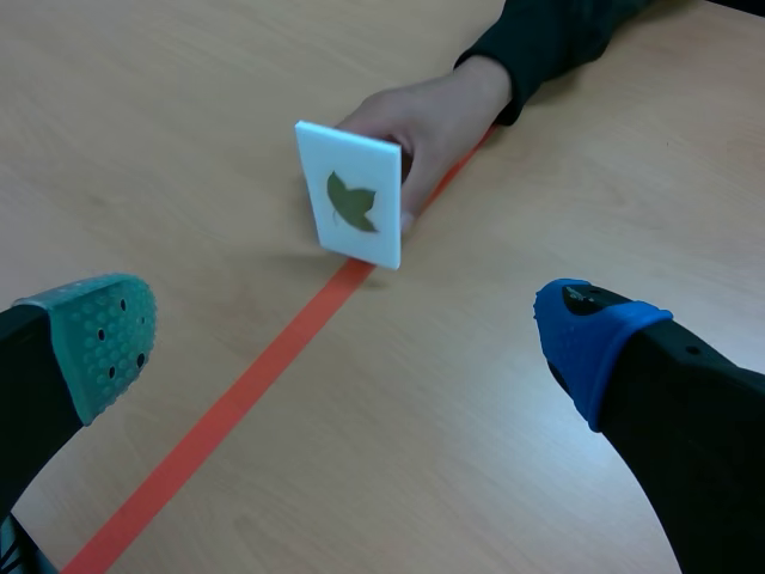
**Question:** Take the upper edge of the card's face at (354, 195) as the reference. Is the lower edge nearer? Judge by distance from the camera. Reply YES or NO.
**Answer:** NO

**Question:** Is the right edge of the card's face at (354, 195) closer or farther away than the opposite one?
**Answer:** closer

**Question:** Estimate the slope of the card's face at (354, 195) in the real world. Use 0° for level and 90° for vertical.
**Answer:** 78°

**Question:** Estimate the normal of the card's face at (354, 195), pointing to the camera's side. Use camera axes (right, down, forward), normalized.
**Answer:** [-0.40, 0.70, -0.59]

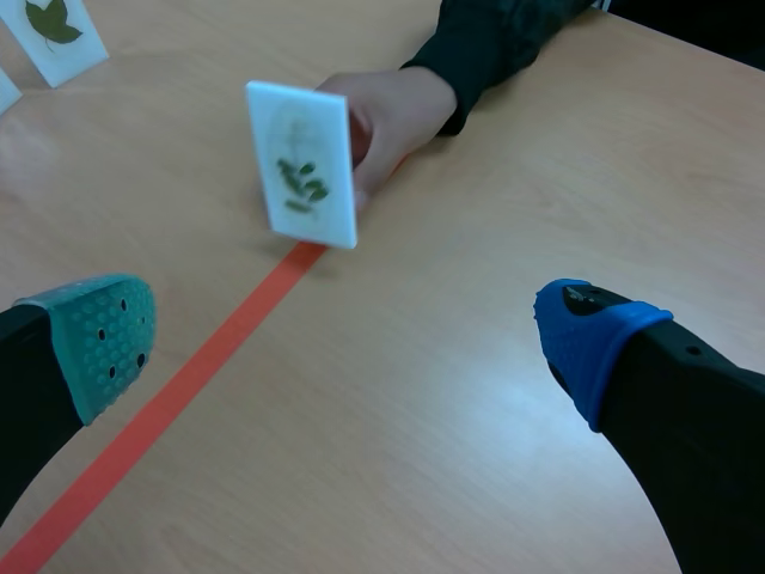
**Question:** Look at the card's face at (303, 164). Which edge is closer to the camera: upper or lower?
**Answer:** the upper edge

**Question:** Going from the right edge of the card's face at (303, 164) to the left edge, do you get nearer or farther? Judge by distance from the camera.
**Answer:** farther

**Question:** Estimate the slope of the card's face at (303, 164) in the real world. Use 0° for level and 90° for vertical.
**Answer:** 71°

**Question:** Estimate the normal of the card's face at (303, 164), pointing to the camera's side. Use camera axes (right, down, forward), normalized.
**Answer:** [-0.30, 0.62, -0.72]

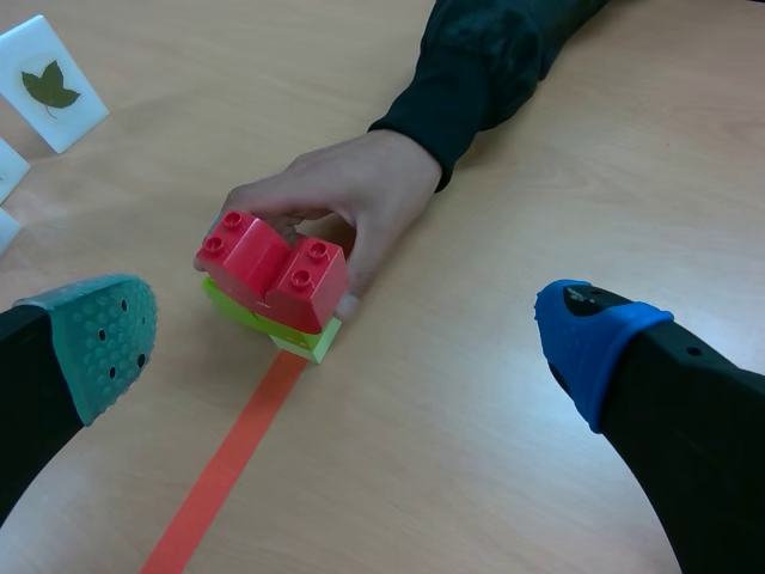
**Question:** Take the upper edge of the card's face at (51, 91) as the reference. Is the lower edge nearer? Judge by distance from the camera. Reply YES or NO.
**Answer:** NO

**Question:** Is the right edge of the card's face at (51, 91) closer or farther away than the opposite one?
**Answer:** farther away

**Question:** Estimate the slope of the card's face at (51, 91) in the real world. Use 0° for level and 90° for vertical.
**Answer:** 86°

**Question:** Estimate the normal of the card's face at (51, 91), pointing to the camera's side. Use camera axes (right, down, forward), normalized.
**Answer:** [0.87, 0.43, -0.24]

